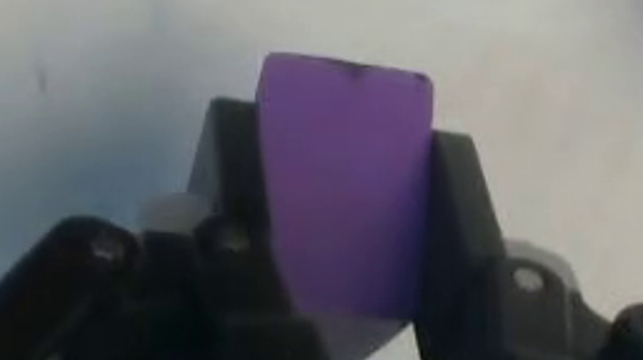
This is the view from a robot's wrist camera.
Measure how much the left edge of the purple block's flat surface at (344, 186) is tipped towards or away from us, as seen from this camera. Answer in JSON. {"direction": "towards", "degrees": 17}
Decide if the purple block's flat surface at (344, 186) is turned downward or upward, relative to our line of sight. up
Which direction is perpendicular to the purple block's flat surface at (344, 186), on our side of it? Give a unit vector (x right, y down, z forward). x=0.25, y=-0.43, z=-0.87
